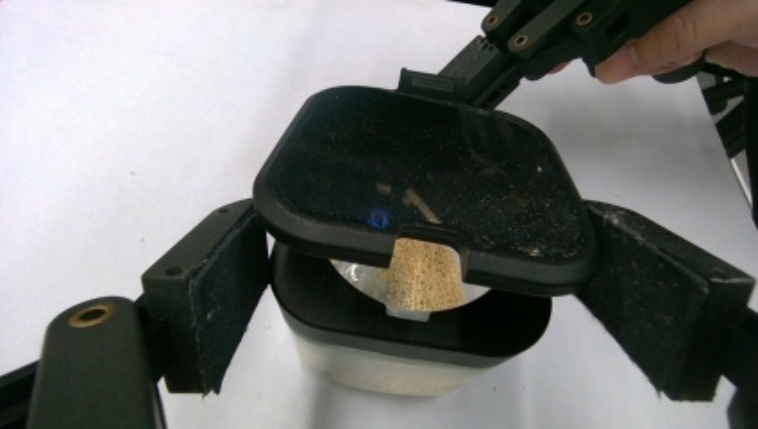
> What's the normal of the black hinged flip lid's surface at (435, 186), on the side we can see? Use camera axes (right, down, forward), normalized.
x=0.10, y=-0.68, z=-0.73
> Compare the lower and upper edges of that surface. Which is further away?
upper
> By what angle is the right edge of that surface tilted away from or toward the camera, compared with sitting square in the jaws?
away by 6 degrees
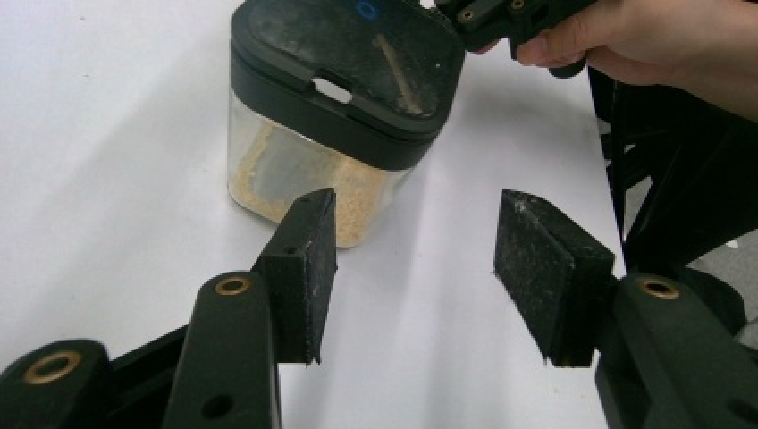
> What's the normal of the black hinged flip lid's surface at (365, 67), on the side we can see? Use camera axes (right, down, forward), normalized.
x=0.36, y=-0.47, z=-0.81
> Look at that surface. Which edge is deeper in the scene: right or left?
right
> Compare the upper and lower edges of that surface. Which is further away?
upper
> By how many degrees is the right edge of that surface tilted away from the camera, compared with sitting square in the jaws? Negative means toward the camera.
21
